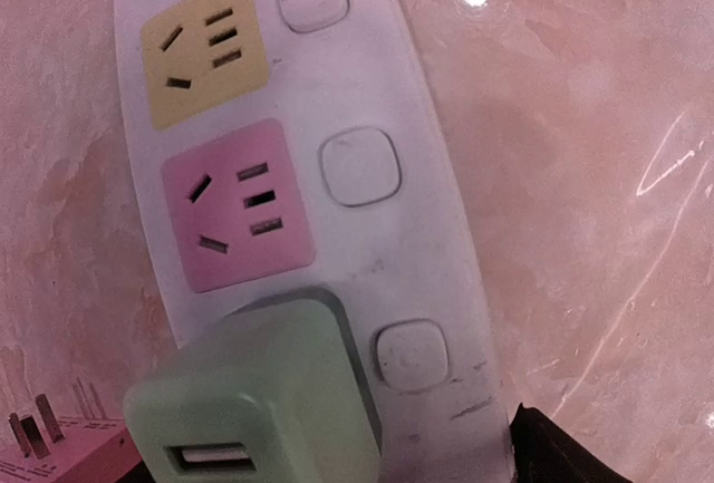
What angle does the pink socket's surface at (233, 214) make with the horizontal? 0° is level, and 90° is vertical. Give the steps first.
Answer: Normal (right, down, forward): x=-0.13, y=0.09, z=-0.99
Up: x=-0.15, y=0.09, z=-0.98
Result: 1°
